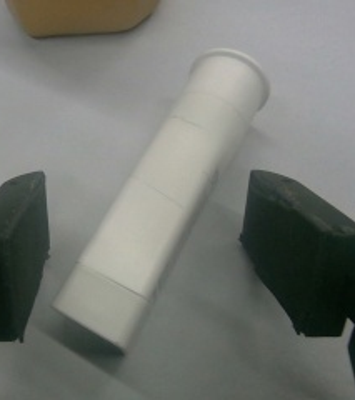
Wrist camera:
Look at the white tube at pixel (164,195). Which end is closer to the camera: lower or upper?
Lower
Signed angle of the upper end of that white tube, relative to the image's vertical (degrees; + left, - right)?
-31
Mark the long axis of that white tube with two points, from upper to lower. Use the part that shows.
(248,57) and (84,327)
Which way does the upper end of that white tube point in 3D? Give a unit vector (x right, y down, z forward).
x=0.45, y=-0.78, z=0.43
